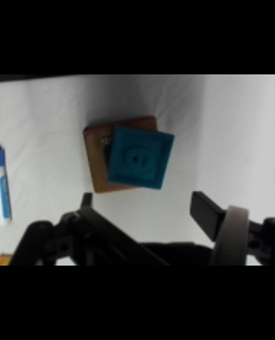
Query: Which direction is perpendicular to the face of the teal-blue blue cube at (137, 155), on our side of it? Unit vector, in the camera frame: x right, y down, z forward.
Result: x=0.19, y=0.33, z=-0.92
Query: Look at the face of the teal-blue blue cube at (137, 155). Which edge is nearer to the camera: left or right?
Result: Left.
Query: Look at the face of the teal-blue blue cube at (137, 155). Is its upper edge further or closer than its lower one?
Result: Closer.
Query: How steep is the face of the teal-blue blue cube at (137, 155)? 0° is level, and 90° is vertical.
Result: 6 degrees.
